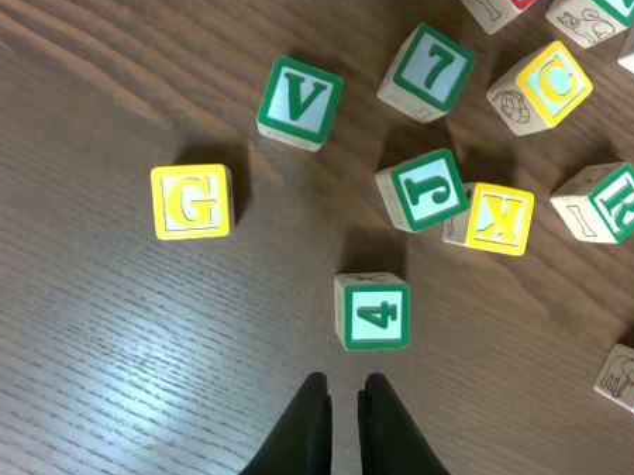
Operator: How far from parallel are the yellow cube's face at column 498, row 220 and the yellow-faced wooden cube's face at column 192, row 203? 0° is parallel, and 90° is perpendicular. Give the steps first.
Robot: Normal (right, down, forward): x=0.10, y=0.10, z=-0.99
Other normal: x=0.10, y=0.10, z=-0.99
Result: 0 deg
